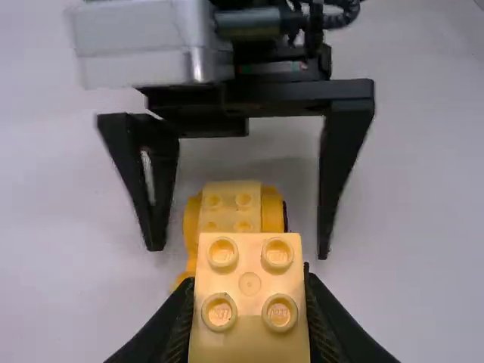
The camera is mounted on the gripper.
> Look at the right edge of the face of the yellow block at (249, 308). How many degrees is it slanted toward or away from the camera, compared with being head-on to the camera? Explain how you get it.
Normal (right, down, forward): (-0.03, -0.48, -0.88)
Result: 0°
